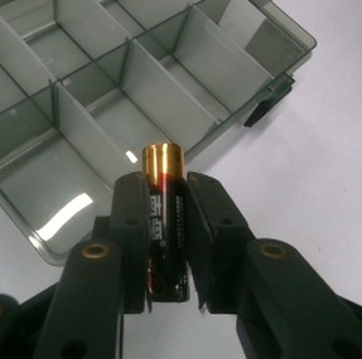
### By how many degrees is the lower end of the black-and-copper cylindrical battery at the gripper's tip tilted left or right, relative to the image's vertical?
2° right.

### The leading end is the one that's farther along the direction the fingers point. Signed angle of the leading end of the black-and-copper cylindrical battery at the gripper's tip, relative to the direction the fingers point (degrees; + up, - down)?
59

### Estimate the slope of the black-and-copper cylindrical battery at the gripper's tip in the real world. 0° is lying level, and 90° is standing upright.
7°.

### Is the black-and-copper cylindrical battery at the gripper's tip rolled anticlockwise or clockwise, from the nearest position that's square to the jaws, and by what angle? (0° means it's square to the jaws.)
1° anticlockwise.

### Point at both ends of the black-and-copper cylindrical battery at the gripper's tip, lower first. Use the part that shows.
column 170, row 301 and column 164, row 144

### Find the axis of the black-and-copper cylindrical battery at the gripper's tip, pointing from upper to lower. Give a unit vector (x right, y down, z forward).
(0.05, 0.97, -0.22)

